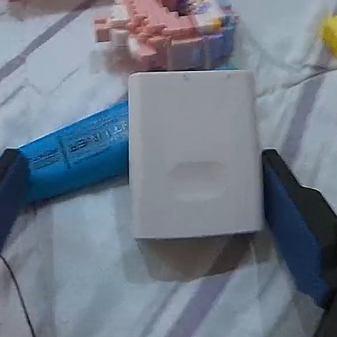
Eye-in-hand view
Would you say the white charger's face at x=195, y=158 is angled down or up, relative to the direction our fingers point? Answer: Up
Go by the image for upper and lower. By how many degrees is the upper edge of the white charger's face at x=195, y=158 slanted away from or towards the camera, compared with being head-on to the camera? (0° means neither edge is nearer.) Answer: 6° away
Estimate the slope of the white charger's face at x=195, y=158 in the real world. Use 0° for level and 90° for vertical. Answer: 23°
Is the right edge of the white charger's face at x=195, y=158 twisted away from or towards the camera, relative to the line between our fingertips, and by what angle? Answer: 5° towards
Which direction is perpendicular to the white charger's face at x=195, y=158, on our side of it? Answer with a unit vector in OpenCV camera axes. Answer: x=0.01, y=-0.08, z=-1.00
